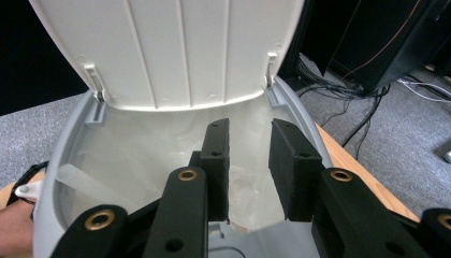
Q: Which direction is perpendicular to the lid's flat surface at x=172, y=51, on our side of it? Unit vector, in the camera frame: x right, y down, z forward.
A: (0.16, 0.78, -0.61)
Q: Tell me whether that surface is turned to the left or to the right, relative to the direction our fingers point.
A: Right
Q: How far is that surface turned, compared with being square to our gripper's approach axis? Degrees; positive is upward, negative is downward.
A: -34
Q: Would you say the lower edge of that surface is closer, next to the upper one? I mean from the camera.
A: No
